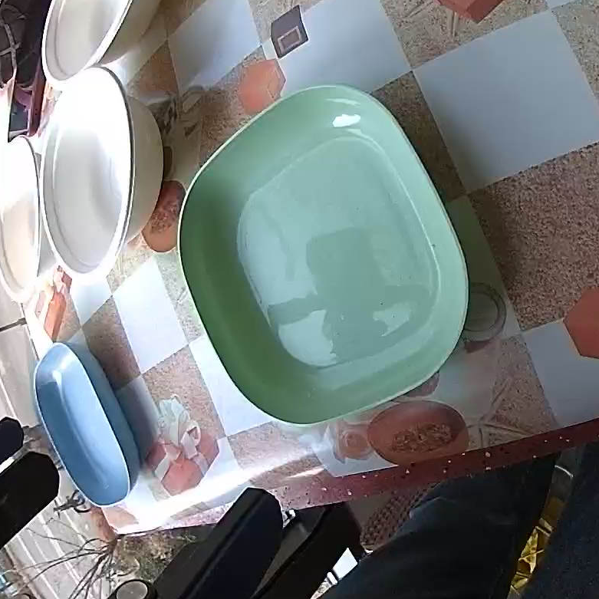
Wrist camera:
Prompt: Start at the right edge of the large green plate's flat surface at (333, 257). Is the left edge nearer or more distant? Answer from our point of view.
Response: More distant.

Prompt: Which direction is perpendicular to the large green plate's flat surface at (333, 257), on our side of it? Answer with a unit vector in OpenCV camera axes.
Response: (-0.55, 0.21, -0.81)

